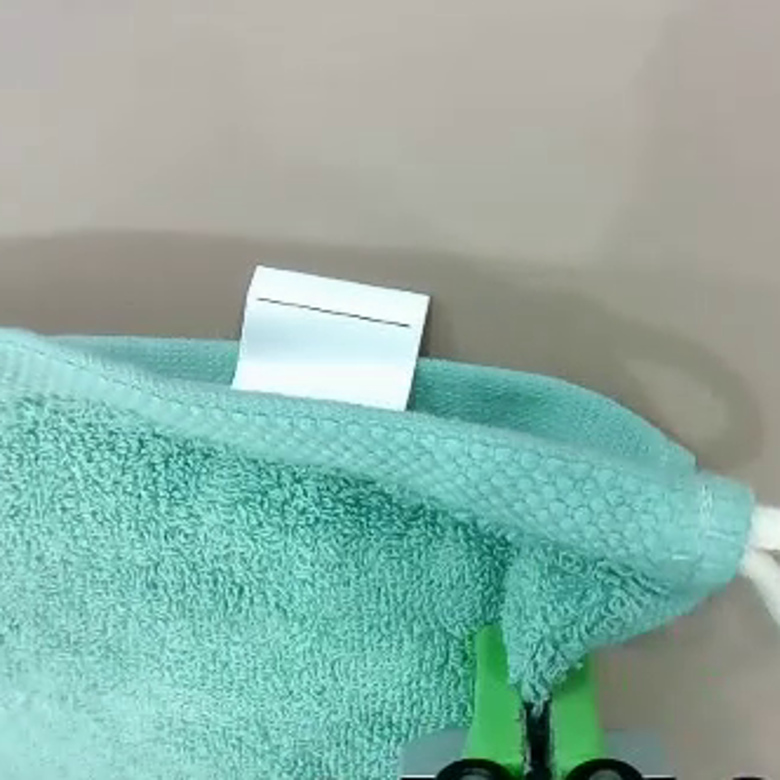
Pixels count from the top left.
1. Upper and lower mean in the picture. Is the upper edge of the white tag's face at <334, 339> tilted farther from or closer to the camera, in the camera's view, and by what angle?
5° farther.
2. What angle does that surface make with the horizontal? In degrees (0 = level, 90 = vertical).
18°.
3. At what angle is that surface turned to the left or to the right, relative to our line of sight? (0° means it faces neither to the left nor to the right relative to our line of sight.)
14° left.
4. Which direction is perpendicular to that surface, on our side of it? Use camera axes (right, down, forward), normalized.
[-0.18, -0.02, -0.98]
